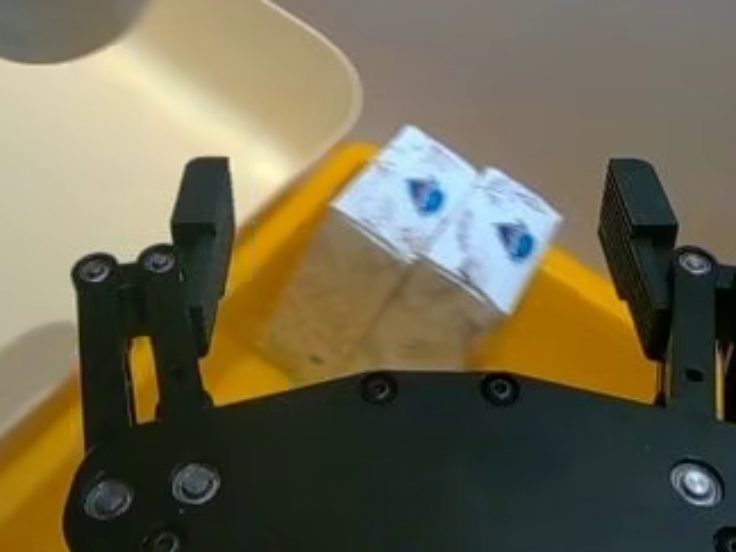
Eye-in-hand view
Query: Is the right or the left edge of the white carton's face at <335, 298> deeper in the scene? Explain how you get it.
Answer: Normal (right, down, forward): (-0.46, 0.61, -0.65)
Result: The left edge
